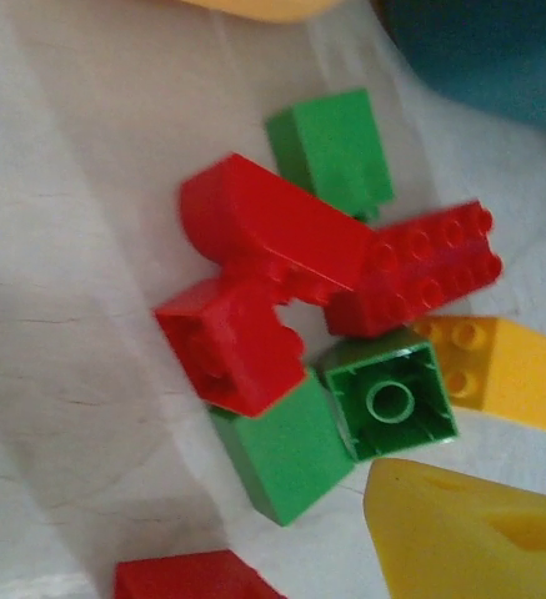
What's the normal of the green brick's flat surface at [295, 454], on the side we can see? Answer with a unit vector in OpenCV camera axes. x=0.54, y=-0.01, z=-0.84
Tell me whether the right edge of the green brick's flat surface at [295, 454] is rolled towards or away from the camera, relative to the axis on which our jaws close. Away.
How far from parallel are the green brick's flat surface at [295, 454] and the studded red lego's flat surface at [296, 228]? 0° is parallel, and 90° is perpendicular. 5 deg.
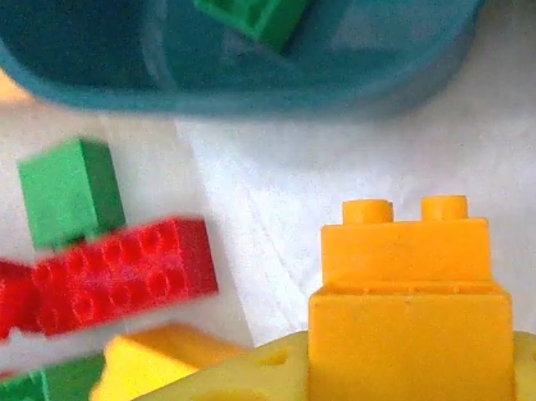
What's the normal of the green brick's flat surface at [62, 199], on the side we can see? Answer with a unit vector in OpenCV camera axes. x=-0.46, y=-0.07, z=-0.89
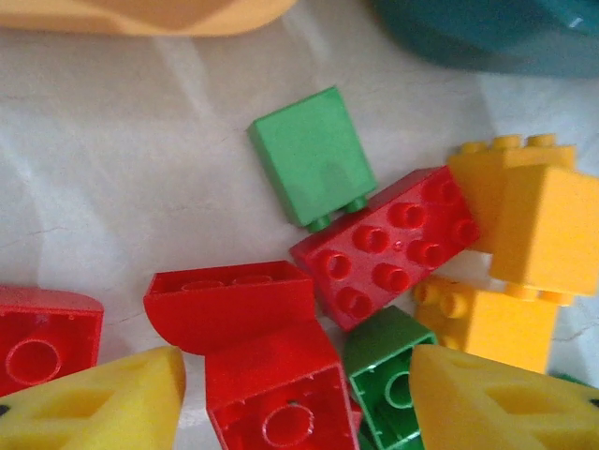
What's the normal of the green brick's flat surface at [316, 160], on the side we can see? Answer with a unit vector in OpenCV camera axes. x=0.27, y=0.08, z=-0.96
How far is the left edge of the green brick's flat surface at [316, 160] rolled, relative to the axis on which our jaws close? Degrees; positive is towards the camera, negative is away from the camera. 15
